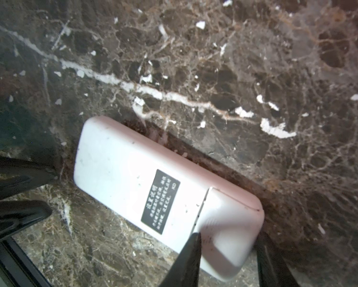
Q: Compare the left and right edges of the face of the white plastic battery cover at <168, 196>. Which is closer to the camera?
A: Right.
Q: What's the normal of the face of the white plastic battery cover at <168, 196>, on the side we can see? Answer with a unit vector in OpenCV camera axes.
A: [-0.51, 0.05, -0.86]
